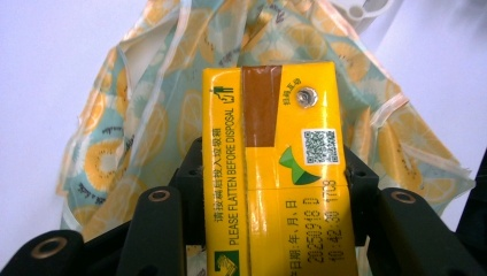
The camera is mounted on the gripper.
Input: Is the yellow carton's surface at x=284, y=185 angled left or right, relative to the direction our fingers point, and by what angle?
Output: Left by 1°.
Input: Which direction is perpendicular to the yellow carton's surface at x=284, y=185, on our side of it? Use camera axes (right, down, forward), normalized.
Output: (-0.01, -0.15, -0.99)
